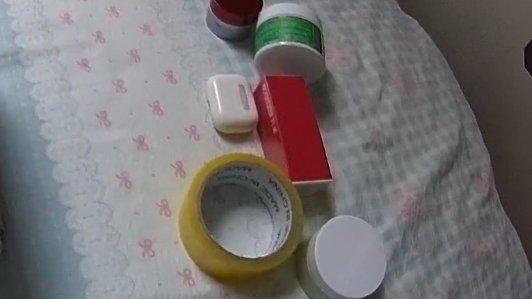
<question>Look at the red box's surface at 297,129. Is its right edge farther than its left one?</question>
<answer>Yes</answer>
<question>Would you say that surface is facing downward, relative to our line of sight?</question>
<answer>No</answer>
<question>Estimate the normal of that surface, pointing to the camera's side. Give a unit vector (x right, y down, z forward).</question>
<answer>x=0.34, y=-0.39, z=-0.85</answer>
